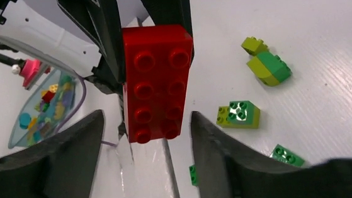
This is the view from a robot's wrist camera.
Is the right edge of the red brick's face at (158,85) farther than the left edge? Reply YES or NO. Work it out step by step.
Normal (right, down, forward): (0.20, 0.57, -0.80)
Result: YES
